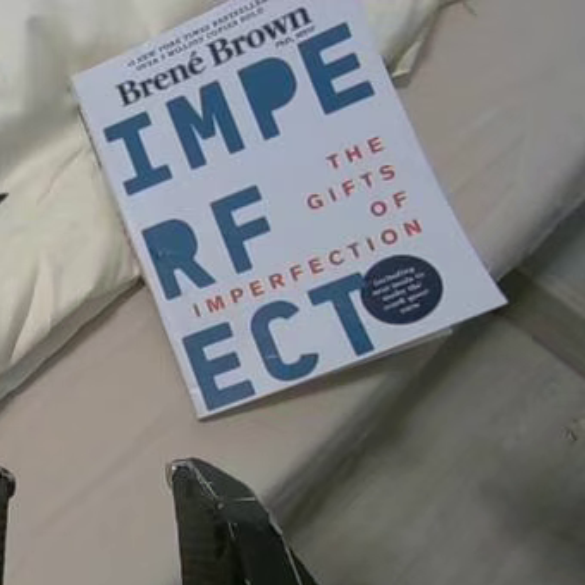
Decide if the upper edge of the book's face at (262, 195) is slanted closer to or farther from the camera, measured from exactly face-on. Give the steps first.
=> Normal (right, down, forward): x=0.14, y=-0.27, z=-0.95
Result: farther
